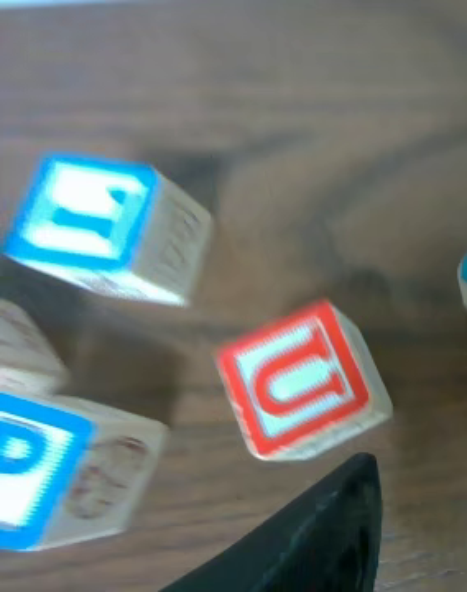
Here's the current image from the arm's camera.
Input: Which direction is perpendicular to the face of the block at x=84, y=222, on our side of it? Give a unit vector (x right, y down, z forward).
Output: [-0.39, -0.26, -0.88]
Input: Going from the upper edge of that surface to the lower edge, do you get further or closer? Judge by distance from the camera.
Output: closer
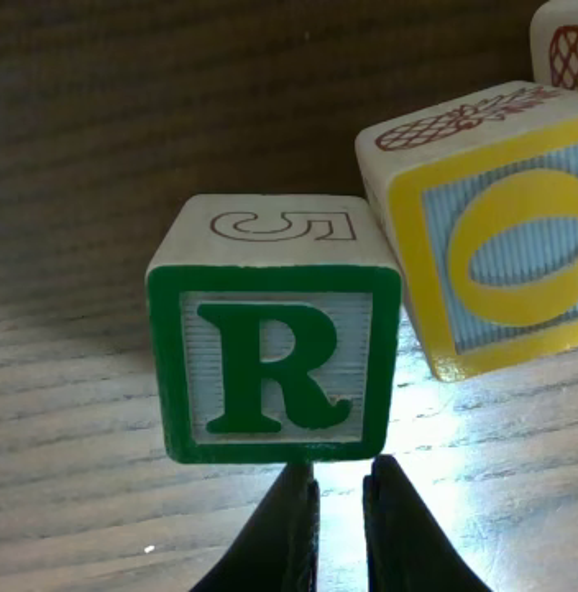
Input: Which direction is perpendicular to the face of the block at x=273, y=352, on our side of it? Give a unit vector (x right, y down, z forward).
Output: [-0.01, 0.42, -0.91]
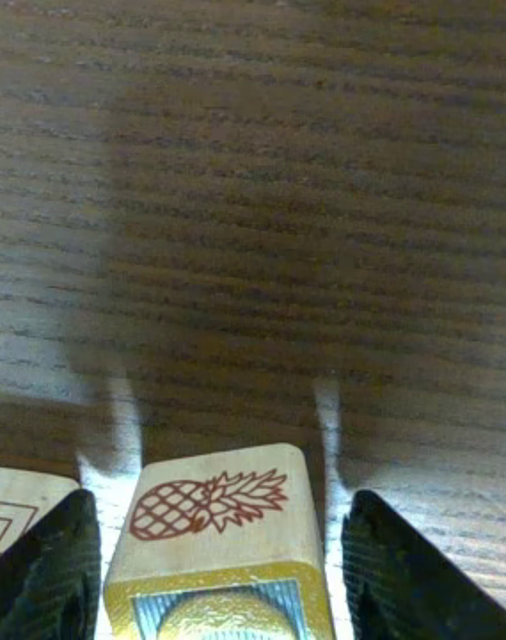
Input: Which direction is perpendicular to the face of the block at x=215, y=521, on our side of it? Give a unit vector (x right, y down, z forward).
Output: [-0.11, -0.93, -0.36]
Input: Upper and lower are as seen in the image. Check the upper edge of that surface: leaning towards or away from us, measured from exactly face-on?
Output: away from us
